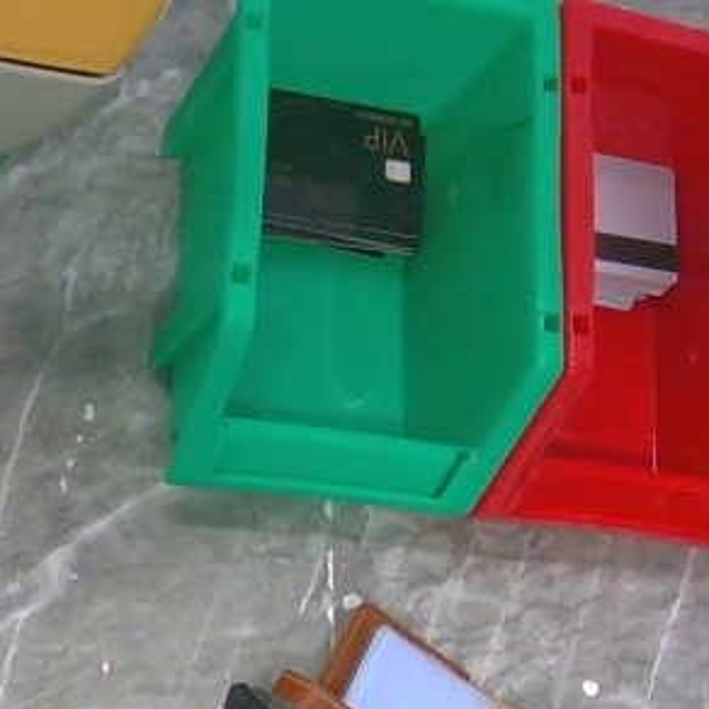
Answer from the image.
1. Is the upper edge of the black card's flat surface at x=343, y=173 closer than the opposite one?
No.
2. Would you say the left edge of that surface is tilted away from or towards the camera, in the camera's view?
Towards the camera.
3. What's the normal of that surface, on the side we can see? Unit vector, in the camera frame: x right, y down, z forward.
(0.47, -0.28, -0.84)
